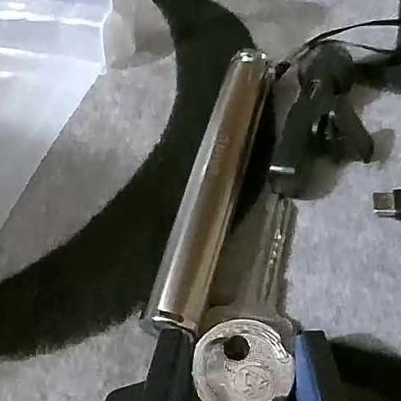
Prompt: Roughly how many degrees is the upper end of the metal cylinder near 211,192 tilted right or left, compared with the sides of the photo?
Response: 18 degrees right

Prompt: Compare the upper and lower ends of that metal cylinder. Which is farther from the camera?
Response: Upper

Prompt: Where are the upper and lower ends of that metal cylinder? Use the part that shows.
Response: 257,51 and 166,333

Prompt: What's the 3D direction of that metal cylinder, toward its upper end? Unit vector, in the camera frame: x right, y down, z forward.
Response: [0.27, -0.80, 0.54]

